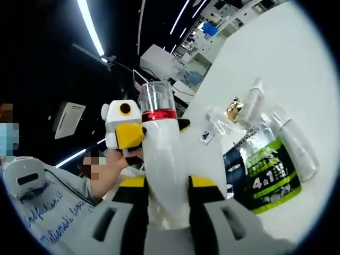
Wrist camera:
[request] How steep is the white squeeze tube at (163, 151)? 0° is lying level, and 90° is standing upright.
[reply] 34 degrees
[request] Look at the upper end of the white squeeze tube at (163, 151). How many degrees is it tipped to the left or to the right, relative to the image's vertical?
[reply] to the left by 8 degrees
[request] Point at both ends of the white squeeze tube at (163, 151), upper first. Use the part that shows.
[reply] (154, 81) and (174, 218)
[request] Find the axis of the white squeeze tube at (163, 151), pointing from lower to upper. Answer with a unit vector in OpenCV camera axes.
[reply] x=-0.14, y=-0.96, z=0.24
